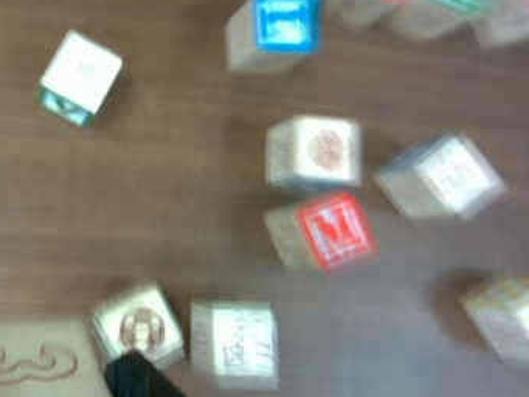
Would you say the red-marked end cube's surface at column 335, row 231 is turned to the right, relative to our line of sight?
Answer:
Yes
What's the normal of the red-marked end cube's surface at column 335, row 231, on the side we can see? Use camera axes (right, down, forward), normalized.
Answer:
(0.39, -0.12, -0.91)
